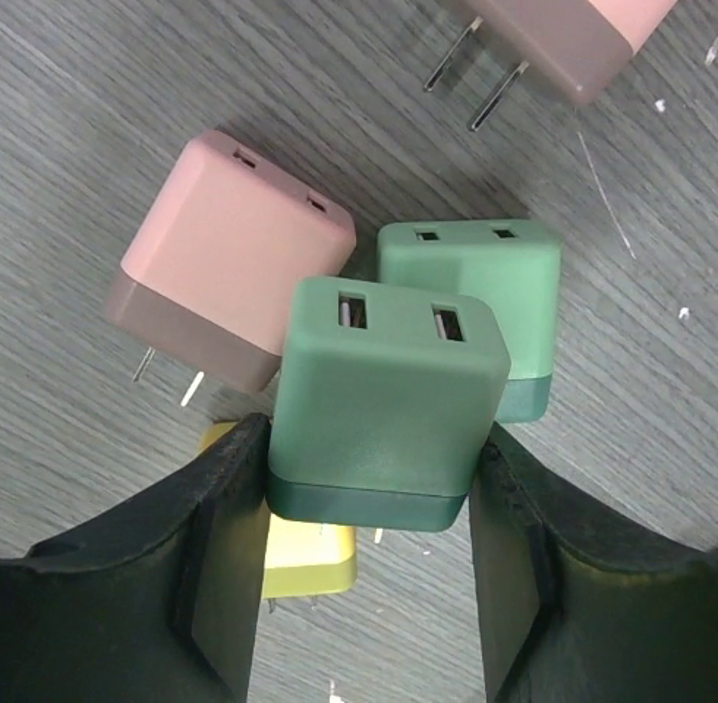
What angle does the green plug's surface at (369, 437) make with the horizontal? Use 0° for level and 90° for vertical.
8°
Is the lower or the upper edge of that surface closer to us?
upper
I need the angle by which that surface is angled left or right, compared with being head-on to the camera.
right by 2°
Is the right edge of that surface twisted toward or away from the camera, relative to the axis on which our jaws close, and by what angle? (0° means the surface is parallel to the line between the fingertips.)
away by 2°
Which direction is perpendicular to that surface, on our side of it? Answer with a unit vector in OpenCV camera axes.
x=0.01, y=0.57, z=-0.82
